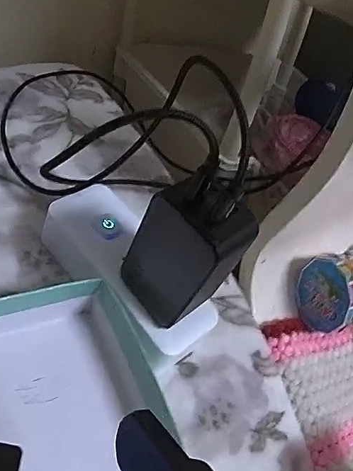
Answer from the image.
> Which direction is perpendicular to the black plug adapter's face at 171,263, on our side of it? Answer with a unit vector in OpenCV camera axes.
x=-0.62, y=0.40, z=-0.68
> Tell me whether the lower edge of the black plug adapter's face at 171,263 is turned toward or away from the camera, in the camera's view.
Away
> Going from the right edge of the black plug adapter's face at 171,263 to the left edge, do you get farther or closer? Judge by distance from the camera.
Farther
